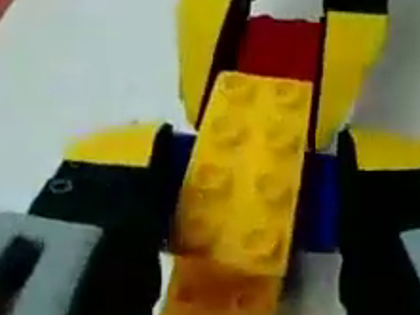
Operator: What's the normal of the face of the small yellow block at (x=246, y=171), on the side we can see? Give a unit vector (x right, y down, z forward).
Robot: (-0.10, -0.39, -0.91)
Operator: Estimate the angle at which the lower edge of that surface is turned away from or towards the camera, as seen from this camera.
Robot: towards by 21°
